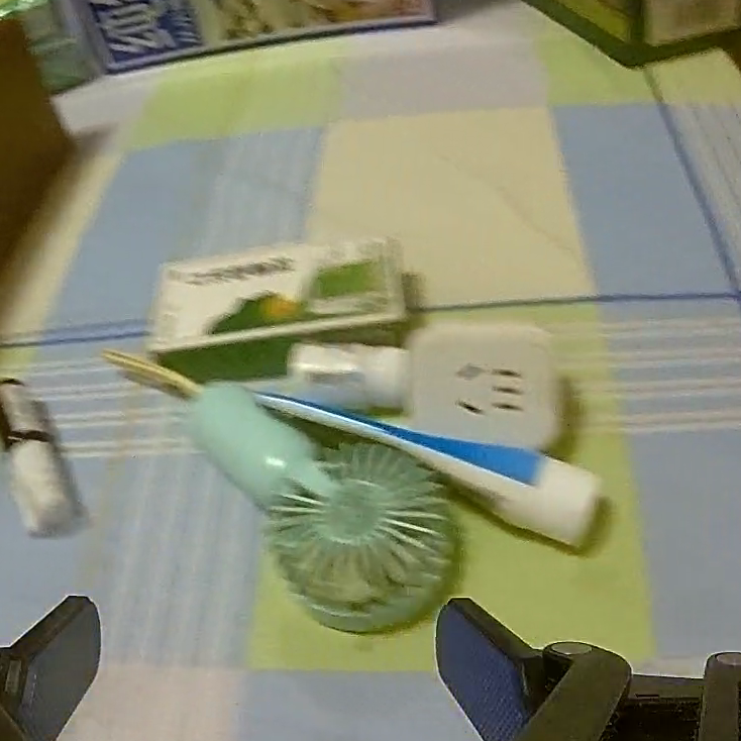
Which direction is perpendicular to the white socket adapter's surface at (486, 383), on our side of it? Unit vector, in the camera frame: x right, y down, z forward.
x=-0.18, y=0.10, z=-0.98

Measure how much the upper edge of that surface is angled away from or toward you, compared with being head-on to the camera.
toward me by 6°

